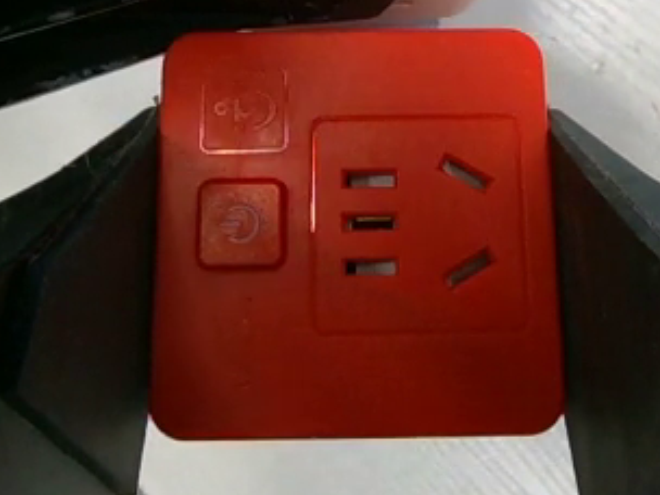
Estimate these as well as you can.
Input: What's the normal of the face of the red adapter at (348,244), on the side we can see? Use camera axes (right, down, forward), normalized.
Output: x=-0.03, y=-0.07, z=-1.00
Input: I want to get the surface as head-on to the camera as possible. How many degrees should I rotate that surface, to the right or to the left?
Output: 0 deg
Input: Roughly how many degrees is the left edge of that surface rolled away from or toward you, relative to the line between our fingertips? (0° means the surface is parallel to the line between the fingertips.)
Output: toward by 1 deg
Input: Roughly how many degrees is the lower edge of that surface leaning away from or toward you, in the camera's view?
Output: toward by 4 deg
